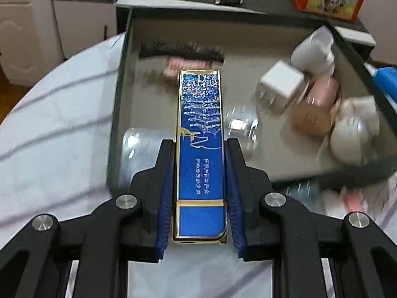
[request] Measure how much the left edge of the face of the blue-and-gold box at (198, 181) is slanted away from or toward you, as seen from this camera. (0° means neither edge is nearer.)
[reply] 2° away.
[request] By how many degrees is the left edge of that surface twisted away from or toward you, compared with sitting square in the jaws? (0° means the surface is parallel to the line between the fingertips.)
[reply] 4° away.
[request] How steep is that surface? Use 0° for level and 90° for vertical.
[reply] 17°.
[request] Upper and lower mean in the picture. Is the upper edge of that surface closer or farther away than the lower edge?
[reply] Farther away.
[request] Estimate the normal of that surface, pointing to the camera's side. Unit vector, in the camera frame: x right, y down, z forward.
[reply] x=-0.04, y=-0.31, z=-0.95
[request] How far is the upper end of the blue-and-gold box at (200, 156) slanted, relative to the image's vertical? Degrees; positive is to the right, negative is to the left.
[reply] 2
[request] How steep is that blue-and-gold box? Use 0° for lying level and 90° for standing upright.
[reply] 15°.
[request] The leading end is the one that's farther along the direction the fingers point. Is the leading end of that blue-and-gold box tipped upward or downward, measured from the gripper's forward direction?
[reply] Up.
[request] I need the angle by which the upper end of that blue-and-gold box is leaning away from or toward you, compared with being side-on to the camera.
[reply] 18° away.
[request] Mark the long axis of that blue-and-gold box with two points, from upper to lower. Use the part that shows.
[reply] (203, 70) and (197, 241)
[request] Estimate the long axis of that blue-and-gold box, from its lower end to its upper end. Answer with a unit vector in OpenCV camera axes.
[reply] x=0.04, y=-0.95, z=0.30
